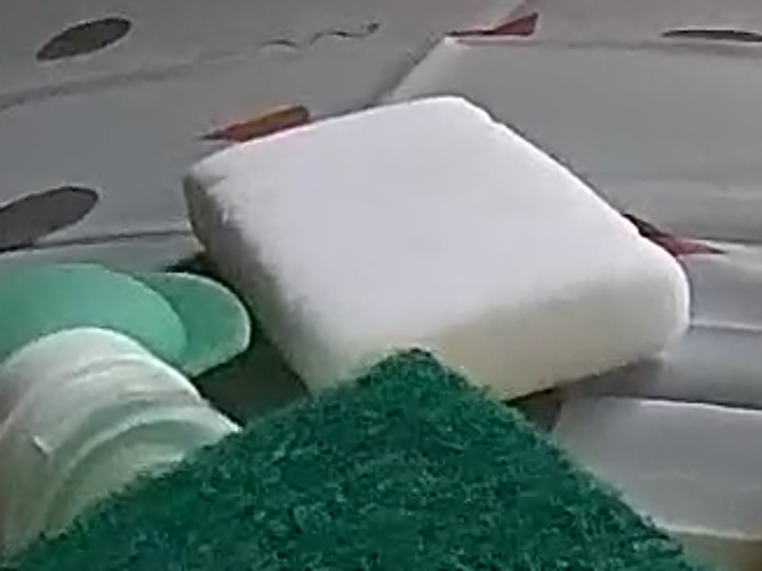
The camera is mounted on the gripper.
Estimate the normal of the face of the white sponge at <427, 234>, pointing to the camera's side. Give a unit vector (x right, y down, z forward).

[-0.12, -0.86, -0.49]

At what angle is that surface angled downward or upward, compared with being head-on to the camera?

62° upward

